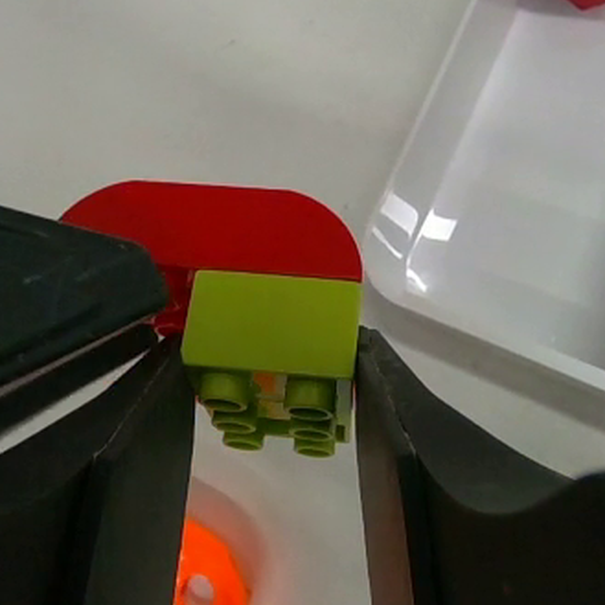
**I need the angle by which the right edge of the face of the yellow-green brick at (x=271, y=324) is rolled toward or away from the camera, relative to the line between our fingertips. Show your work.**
Normal (right, down, forward): x=-0.05, y=-0.37, z=-0.93
Line between the fingertips: x=1.00, y=-0.01, z=-0.01
Result: Toward by 2°.

